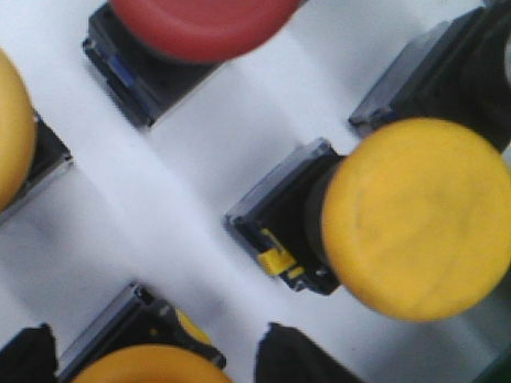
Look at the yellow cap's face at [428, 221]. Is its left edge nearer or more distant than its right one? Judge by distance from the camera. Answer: nearer
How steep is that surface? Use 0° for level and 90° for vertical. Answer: 1°
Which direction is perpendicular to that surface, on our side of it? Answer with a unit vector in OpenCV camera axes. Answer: (0.27, -0.03, -0.96)
